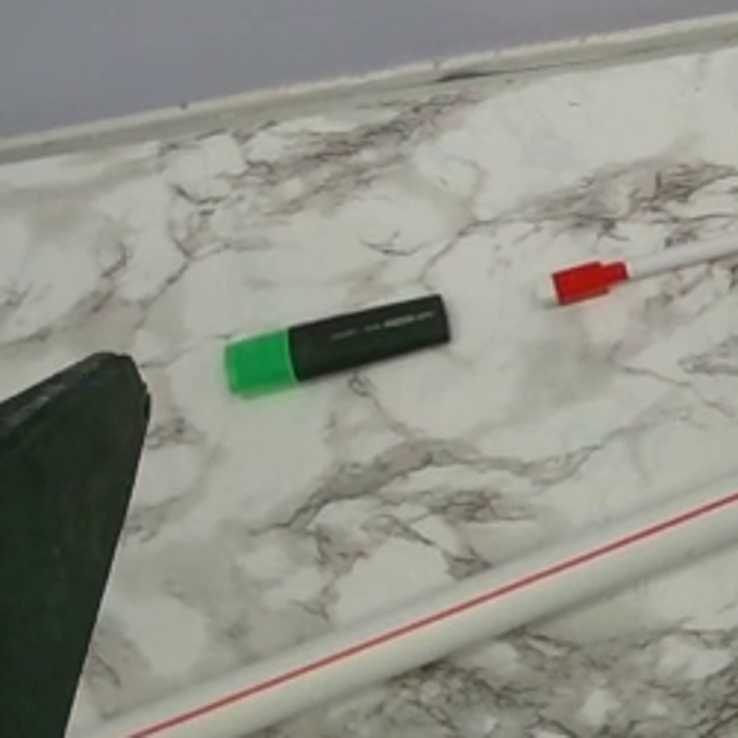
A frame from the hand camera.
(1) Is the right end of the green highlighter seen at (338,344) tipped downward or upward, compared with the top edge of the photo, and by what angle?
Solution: up by 14°
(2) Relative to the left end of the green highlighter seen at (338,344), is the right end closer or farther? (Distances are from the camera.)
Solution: closer
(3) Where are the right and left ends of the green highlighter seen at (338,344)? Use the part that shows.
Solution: (447,317) and (225,372)
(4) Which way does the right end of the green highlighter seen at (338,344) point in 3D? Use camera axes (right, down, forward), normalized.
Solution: x=0.96, y=-0.24, z=-0.13
